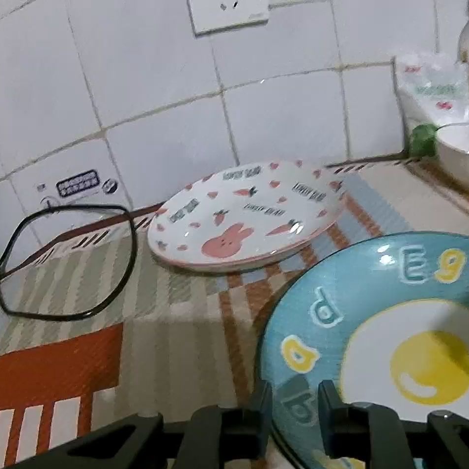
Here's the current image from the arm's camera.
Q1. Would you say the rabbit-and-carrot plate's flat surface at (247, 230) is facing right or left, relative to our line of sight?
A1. left

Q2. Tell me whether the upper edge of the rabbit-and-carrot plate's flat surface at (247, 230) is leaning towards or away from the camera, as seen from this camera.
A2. away

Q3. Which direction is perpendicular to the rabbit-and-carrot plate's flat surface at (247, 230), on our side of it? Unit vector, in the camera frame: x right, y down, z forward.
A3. [-0.22, -0.82, -0.53]

